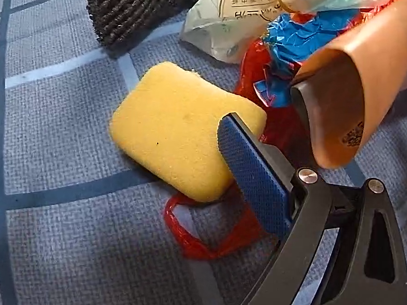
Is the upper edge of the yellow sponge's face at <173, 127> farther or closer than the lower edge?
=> Farther
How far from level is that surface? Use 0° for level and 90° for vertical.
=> 19°
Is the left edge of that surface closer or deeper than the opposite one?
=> Deeper
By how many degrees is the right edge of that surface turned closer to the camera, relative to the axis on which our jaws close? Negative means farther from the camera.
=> 29
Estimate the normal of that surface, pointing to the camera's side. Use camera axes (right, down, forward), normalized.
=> x=-0.16, y=-0.15, z=-0.98
